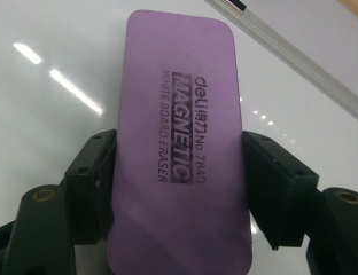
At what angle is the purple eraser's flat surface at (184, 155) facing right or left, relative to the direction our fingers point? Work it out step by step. Normal (right, down, forward): (0.17, -0.26, -0.95)
Fingers: (-0.10, -0.31, 0.95)
Result: Right by 4°.
